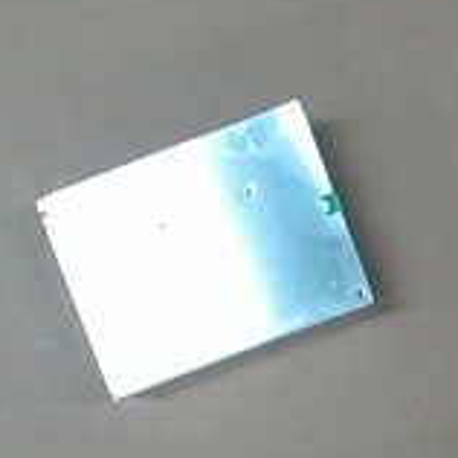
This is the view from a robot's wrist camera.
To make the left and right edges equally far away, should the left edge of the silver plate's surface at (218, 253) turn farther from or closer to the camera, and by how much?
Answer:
turn it closer to the camera by 7°
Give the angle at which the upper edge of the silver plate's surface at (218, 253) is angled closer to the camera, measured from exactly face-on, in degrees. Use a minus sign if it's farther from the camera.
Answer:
-4
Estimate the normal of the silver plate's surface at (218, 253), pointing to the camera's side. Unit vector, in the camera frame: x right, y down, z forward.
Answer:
x=-0.12, y=-0.08, z=-0.99
